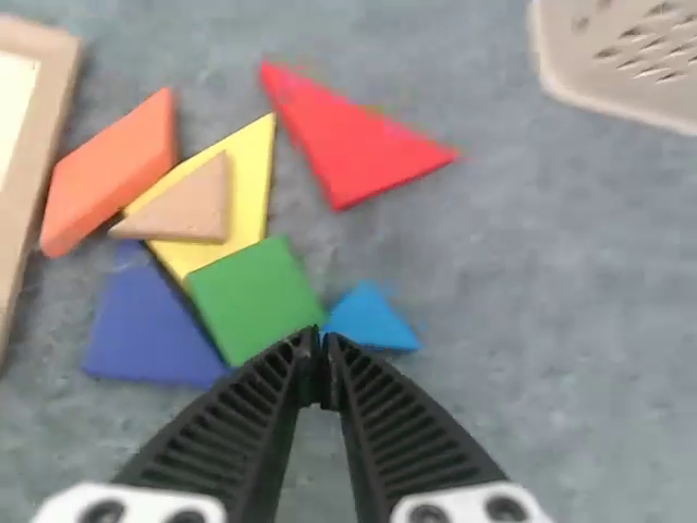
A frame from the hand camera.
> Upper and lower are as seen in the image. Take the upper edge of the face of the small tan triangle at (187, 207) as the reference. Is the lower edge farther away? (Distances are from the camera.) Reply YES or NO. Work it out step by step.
Normal (right, down, forward): [0.32, -0.26, -0.91]
Result: NO
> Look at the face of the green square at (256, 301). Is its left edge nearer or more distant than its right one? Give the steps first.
Normal (right, down, forward): [0.35, -0.20, -0.91]
Result: Nearer.
